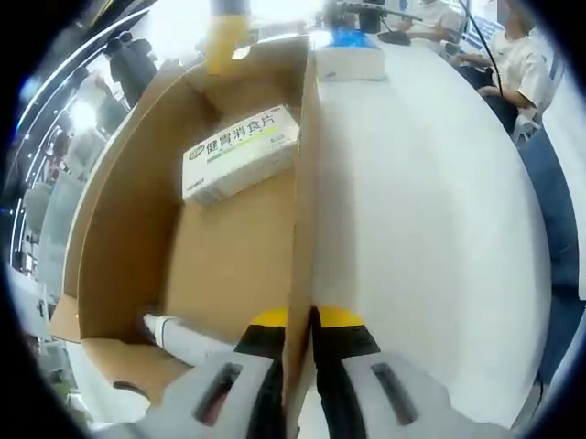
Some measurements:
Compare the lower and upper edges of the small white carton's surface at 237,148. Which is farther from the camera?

The upper edge

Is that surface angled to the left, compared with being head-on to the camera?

Yes

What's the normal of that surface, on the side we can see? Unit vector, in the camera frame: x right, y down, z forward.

x=-0.18, y=-0.37, z=-0.91

